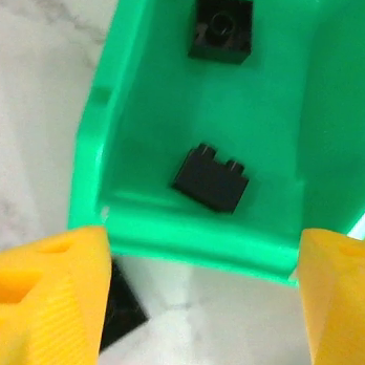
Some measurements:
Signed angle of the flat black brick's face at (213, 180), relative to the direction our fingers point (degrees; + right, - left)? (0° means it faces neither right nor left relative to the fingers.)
15

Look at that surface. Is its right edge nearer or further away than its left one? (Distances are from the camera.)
Further away

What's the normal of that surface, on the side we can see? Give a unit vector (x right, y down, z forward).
[0.13, -0.09, -0.99]

